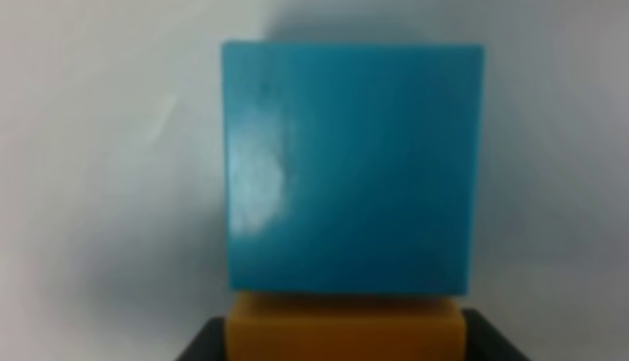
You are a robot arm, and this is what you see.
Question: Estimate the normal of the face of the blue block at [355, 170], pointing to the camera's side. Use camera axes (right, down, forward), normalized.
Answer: (-0.05, 0.14, -0.99)

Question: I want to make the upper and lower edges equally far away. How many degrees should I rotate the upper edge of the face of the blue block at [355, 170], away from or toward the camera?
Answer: Turn it away from the camera by 7 degrees

